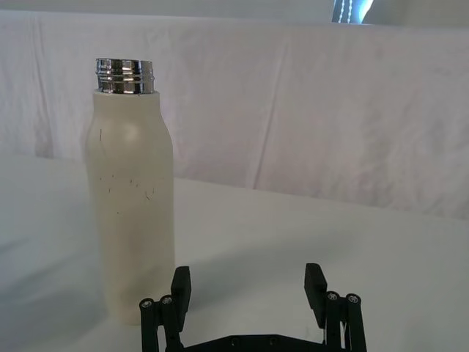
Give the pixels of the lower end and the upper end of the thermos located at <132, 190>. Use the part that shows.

<144, 322> and <121, 58>

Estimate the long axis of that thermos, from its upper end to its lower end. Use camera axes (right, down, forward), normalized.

x=-0.02, y=0.96, z=0.28

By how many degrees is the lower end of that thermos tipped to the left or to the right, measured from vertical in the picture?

5° to the right

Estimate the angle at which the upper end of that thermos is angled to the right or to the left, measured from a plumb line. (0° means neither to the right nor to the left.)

0°

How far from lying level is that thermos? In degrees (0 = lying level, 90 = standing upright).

85°

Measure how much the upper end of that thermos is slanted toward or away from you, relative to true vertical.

5° away from me

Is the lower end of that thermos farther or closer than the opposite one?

farther

